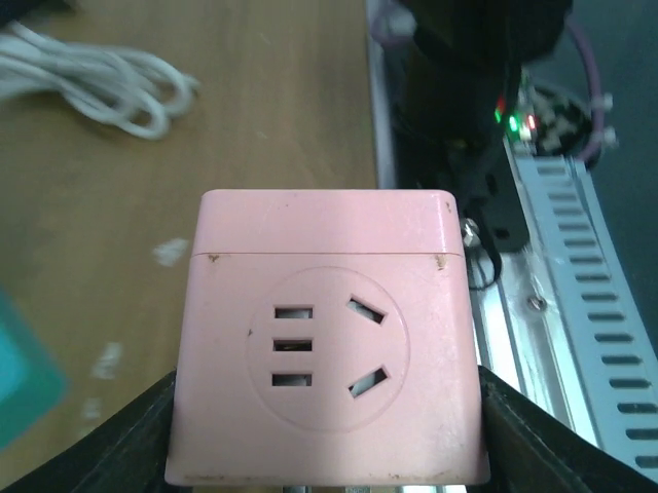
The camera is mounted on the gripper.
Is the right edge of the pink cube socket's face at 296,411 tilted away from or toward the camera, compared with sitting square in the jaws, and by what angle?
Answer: 1° away
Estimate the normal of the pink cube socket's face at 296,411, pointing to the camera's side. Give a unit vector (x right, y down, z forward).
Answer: x=0.00, y=-0.36, z=-0.93
